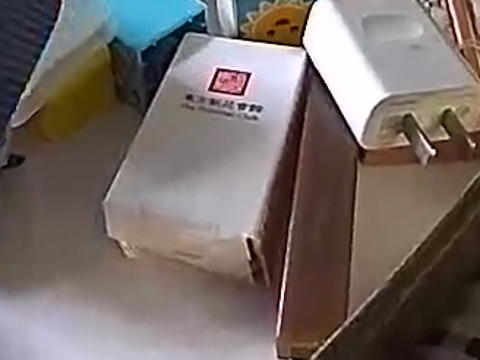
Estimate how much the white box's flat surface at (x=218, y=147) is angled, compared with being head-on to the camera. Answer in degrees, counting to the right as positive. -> -5
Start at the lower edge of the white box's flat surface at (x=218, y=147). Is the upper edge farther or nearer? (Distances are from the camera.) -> farther
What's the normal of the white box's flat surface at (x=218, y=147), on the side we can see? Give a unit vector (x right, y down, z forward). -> (-0.05, -0.63, -0.78)
